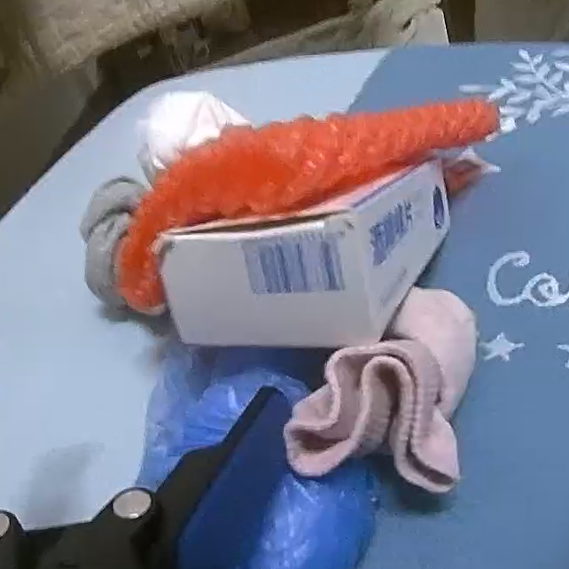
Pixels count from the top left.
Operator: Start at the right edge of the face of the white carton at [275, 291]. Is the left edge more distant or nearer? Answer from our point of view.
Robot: More distant.
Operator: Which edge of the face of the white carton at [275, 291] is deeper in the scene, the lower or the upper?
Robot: Lower.
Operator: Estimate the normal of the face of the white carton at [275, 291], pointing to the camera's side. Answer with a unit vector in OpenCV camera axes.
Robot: x=-0.43, y=0.33, z=-0.84
